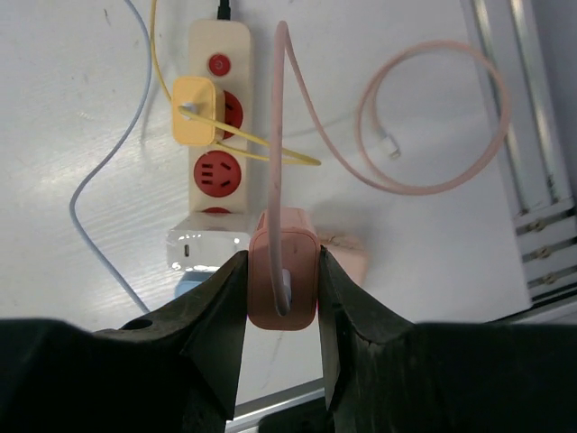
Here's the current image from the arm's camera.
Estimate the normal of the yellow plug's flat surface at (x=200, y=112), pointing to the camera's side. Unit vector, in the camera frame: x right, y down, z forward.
[0.02, 0.25, -0.97]

